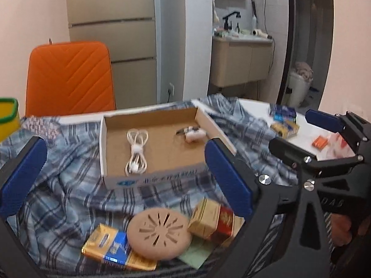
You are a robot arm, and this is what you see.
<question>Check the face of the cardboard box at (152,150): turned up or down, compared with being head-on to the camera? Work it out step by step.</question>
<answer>Normal (right, down, forward): x=0.14, y=-0.76, z=-0.63
Result: up</answer>
